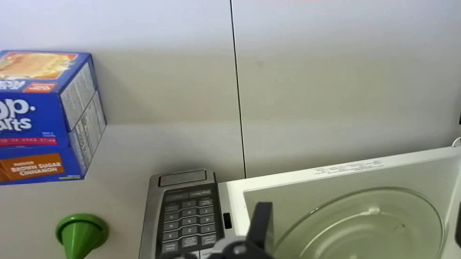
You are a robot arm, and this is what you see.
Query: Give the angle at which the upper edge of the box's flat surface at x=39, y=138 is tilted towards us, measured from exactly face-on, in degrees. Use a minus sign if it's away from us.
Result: 29
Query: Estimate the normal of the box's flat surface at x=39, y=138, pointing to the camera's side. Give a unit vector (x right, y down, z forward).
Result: [0.07, 0.43, -0.90]
